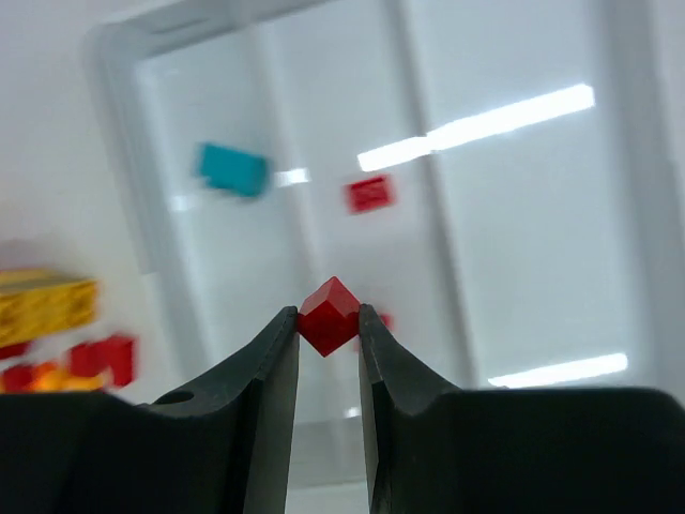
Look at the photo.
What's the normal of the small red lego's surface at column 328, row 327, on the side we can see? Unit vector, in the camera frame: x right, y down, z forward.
[-0.08, 0.30, -0.95]
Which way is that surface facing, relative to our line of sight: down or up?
Down
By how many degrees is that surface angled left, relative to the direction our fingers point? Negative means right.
5
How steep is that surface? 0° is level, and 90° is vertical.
11°
